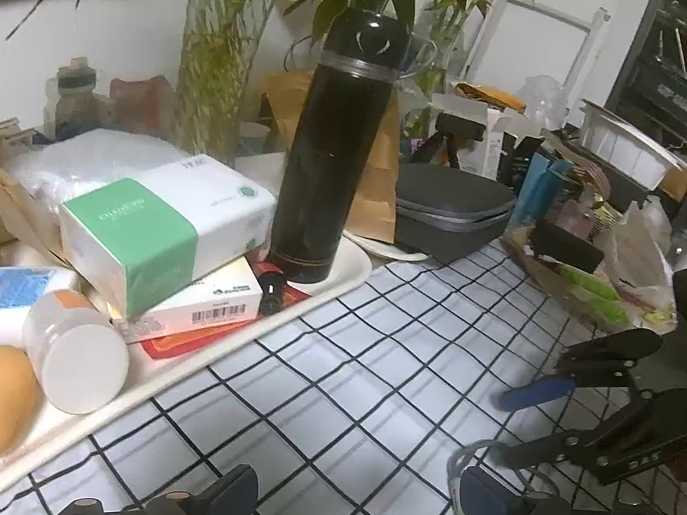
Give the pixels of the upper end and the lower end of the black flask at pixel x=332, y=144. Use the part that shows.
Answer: x=377, y=13 and x=293, y=281
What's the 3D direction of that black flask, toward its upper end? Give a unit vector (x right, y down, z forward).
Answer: [0.28, -0.85, -0.46]
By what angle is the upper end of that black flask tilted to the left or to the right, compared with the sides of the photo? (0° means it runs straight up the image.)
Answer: 17 degrees to the right.
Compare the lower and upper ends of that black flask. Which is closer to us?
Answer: The upper end.
